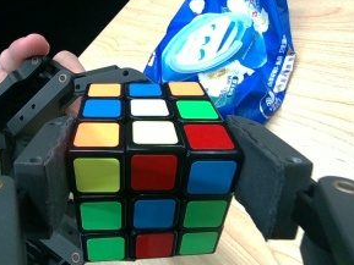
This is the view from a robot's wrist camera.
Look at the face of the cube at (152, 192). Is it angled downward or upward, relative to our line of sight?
downward
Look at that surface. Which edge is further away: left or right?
the right edge
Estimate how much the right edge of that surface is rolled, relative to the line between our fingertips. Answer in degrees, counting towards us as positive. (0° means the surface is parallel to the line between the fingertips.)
-4
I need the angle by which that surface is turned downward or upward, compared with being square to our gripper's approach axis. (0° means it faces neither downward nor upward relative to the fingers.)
downward by 8 degrees
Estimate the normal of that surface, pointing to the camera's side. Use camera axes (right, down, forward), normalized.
(0.23, 0.48, -0.85)
